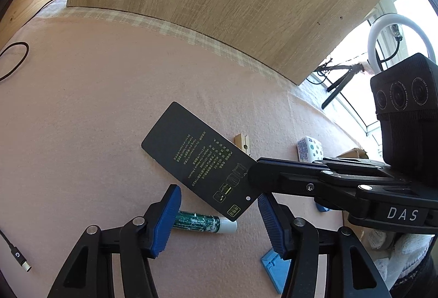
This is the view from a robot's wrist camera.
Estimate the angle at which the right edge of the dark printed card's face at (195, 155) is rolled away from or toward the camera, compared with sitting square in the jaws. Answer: 16 deg toward
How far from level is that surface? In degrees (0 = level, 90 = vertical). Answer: 52 deg
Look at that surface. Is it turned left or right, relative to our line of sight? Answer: left
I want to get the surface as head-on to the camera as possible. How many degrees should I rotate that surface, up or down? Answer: turn it 7 deg up
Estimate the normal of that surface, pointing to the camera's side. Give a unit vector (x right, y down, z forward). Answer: (-0.27, 0.08, -0.96)
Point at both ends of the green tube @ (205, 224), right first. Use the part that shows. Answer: (237, 227) and (174, 218)
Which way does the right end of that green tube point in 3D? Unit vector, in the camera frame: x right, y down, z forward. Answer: (0.83, 0.33, 0.44)
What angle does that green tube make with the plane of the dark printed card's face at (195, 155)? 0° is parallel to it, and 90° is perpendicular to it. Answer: 39 deg
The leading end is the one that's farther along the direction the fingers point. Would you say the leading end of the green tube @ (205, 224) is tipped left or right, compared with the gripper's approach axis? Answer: right
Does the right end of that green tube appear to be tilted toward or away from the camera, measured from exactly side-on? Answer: away
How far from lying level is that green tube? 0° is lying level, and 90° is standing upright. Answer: 4 deg
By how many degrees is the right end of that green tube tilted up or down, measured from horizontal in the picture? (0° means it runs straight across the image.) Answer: 8 deg down
